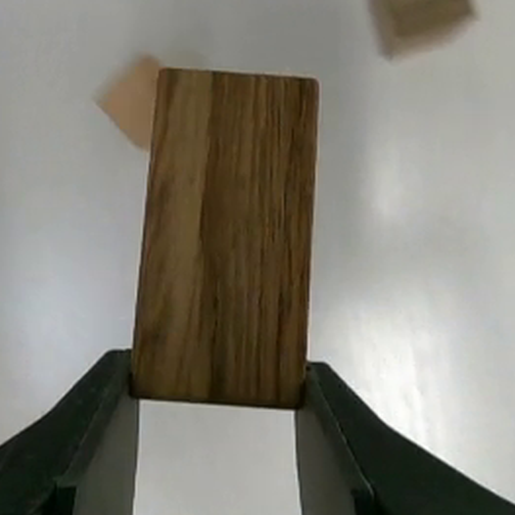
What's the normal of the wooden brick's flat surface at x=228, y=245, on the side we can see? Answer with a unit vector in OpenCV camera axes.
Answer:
[0.08, -0.19, -0.98]
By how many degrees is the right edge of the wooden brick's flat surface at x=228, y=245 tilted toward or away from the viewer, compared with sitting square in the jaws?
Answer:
Away by 2°.
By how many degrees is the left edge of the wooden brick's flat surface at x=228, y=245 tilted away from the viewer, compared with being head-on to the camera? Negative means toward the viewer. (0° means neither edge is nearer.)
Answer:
-2
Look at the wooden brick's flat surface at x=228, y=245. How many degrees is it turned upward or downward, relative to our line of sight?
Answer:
Up by 12°.
